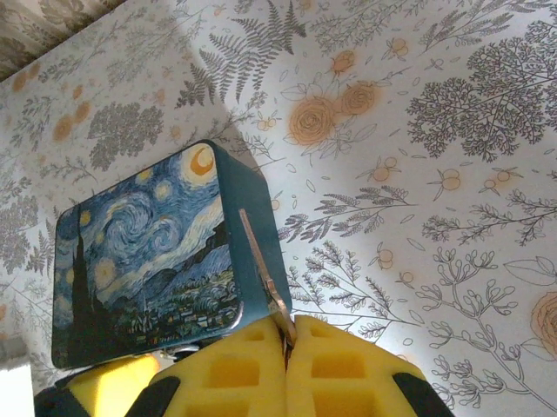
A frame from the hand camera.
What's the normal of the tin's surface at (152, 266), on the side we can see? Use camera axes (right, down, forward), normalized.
[-0.45, -0.22, -0.86]
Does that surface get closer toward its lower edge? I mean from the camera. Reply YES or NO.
YES
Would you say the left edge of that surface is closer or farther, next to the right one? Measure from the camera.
farther
